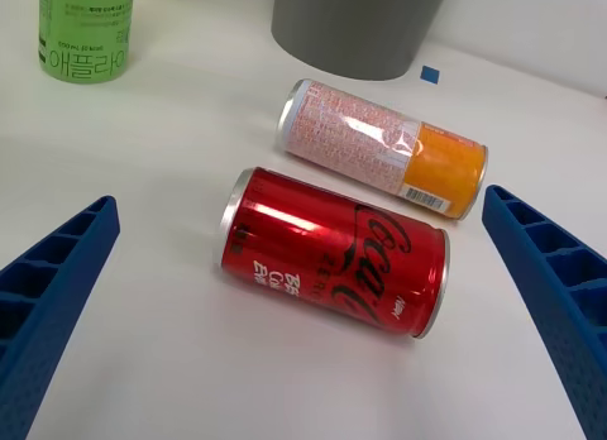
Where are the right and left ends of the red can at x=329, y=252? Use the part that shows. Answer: x=443, y=295 and x=223, y=213
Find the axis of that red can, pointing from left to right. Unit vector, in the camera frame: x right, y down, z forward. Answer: [0.94, 0.33, -0.02]
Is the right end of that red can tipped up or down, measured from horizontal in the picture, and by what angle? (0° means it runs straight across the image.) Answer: down by 20°
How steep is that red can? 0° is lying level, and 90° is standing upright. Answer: 0°
